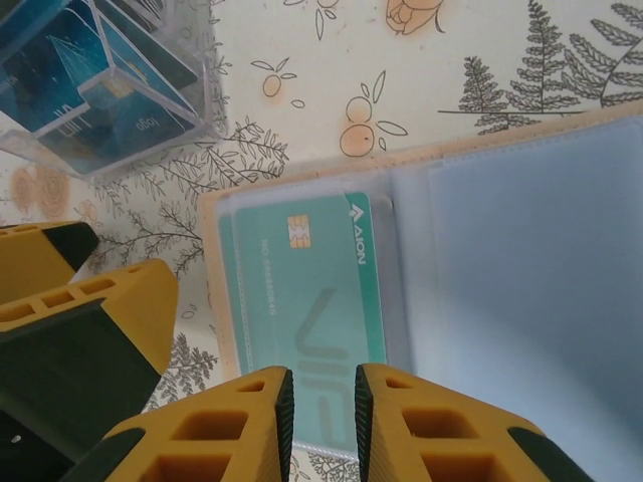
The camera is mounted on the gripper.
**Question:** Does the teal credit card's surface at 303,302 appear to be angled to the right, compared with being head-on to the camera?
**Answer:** No.

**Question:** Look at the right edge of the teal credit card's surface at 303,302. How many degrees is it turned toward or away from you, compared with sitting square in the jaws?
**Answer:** 27 degrees toward me.

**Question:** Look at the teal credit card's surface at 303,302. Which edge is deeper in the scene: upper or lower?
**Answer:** The lower edge.

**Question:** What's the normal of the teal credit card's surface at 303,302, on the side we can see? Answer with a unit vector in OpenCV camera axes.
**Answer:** (-0.46, 0.16, -0.87)

